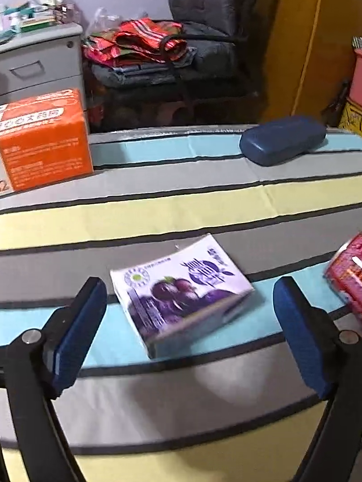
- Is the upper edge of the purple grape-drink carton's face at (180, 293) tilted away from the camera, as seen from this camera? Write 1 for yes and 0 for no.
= 1
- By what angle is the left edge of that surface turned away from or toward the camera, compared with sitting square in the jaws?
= 5 degrees toward the camera
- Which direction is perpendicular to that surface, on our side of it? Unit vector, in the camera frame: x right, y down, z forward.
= [0.09, -0.64, -0.77]
